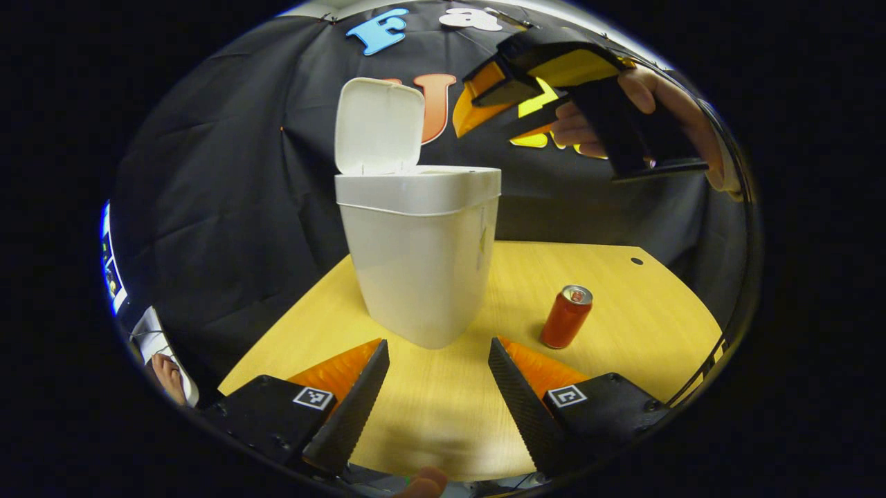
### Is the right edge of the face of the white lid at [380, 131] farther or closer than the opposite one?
Farther.

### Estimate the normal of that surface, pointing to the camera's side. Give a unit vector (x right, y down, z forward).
x=0.84, y=0.30, z=-0.46

